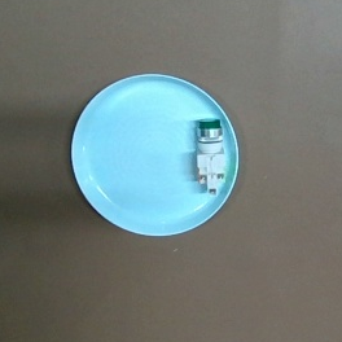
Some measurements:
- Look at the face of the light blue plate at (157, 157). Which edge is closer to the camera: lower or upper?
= Upper
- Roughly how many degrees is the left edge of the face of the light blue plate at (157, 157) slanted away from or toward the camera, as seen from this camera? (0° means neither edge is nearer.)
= Away by 7 degrees
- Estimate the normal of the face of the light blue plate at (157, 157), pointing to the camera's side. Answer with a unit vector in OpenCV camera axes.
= [-0.09, 0.26, -0.96]
